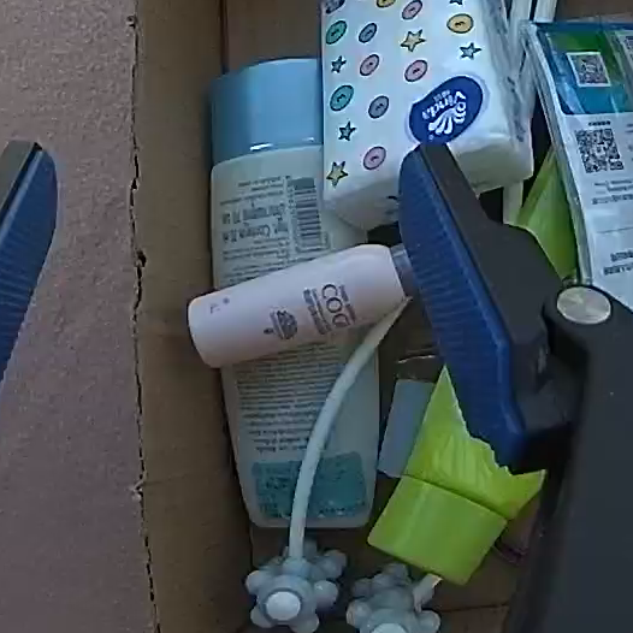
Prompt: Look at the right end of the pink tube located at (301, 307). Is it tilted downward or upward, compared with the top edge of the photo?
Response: Up.

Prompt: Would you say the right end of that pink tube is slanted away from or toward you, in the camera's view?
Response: Toward.

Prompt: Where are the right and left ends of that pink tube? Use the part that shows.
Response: (408, 270) and (191, 339)

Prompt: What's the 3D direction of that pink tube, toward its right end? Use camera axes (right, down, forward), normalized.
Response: x=0.94, y=-0.30, z=-0.13

